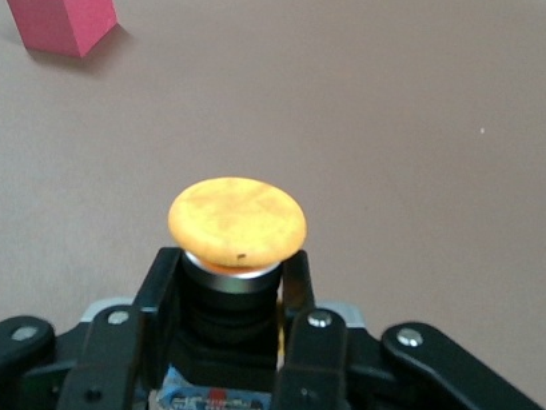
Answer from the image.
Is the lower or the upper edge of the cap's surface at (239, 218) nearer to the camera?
Lower
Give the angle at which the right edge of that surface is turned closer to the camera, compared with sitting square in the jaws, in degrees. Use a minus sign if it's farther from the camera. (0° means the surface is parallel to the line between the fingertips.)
-5
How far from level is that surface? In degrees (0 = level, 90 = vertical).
16°
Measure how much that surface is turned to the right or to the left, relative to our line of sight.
3° right
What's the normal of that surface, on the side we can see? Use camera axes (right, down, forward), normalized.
x=0.07, y=-0.79, z=-0.60
